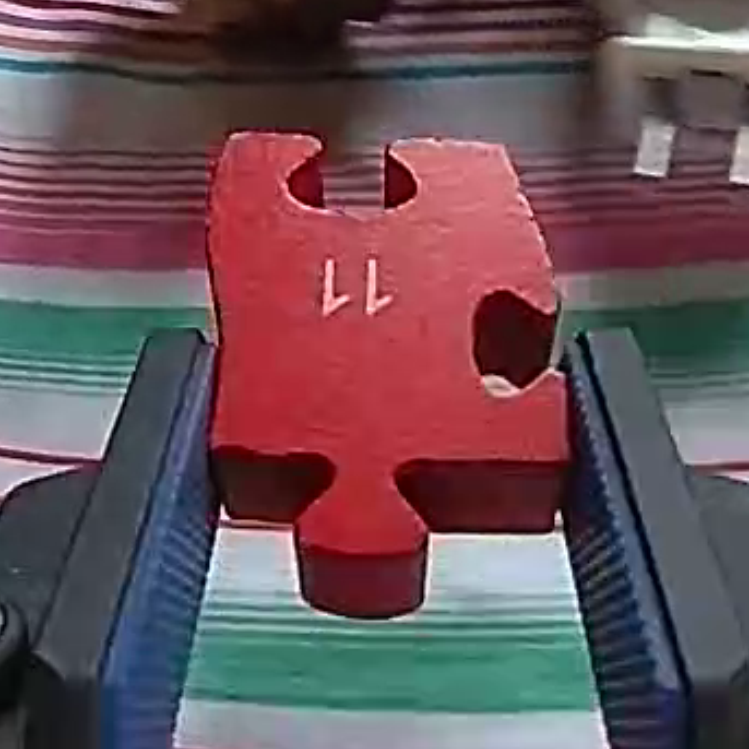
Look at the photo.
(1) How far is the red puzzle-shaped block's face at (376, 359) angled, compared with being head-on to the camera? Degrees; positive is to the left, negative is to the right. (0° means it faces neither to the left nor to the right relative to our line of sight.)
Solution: -1
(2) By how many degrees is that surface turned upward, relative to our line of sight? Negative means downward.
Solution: 34
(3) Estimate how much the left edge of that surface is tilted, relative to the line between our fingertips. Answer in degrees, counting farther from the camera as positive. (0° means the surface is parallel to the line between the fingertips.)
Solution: -1
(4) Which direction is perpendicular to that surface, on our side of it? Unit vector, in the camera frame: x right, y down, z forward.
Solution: x=0.01, y=-0.55, z=-0.84
